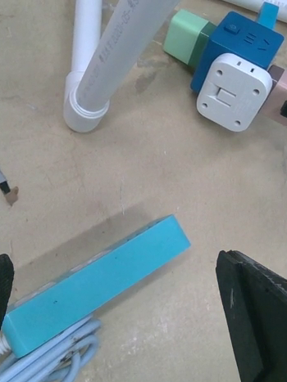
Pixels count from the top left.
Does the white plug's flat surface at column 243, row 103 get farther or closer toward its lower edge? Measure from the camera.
farther
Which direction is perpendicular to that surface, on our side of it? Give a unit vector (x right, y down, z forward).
x=-0.46, y=0.70, z=-0.55
